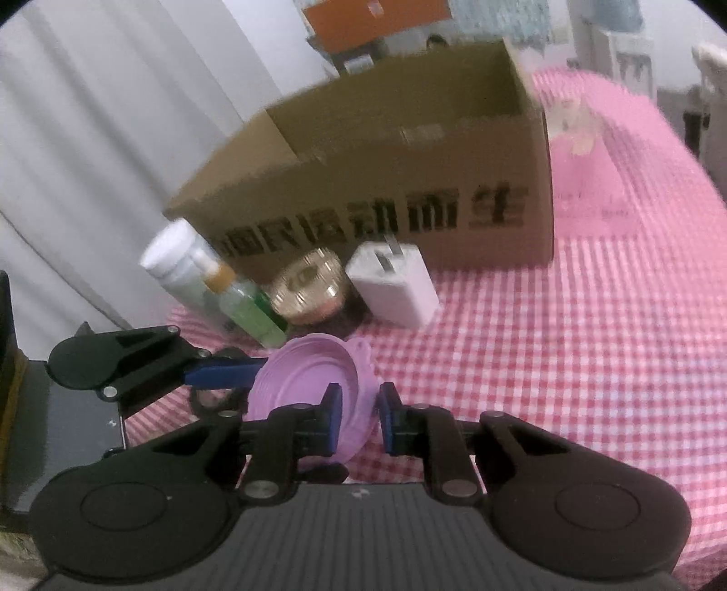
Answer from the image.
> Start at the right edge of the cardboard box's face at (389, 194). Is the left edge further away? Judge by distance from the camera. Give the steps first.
Normal (right, down, forward): [-0.25, 0.81, -0.53]
Result: Yep.
